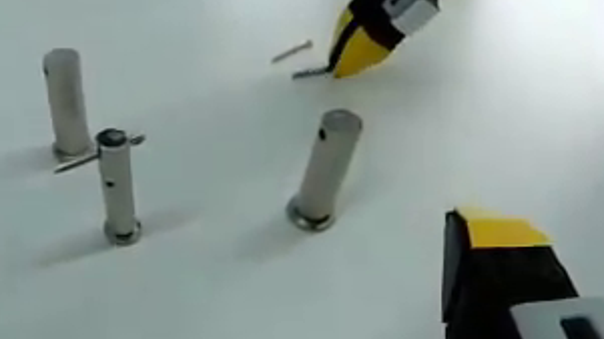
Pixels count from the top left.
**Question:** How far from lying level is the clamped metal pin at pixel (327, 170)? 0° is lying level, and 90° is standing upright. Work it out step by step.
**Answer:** Ends: lower (304, 229); upper (347, 110)
Axis, upper to lower (right, down, forward): (-0.21, 0.70, 0.68)
Up: (0.20, -0.70, -0.68)
Result: 89°

